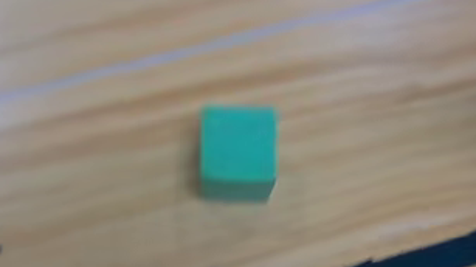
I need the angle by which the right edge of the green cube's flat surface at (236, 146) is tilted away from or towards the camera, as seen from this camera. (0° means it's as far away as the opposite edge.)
away by 4 deg
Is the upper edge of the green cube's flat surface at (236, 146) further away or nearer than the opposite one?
further away
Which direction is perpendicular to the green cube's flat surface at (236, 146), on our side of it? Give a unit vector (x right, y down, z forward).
x=0.07, y=-0.39, z=-0.92
